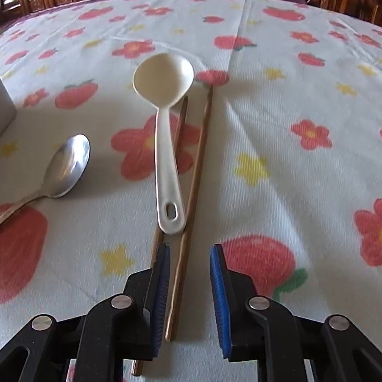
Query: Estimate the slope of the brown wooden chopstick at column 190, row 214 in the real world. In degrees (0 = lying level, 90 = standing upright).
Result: 0 degrees.
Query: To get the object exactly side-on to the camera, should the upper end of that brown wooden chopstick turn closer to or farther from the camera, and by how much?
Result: Turn it 37 degrees closer to the camera.
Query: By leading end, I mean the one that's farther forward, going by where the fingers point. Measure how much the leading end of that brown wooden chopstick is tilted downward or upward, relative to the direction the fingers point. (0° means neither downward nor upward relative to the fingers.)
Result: 41 degrees upward.
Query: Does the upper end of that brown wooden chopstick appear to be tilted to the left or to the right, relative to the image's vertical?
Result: To the right.
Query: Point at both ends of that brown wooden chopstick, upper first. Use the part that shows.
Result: column 211, row 86 and column 169, row 341
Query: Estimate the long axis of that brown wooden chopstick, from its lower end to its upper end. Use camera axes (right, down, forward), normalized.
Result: [0.14, -0.82, 0.55]
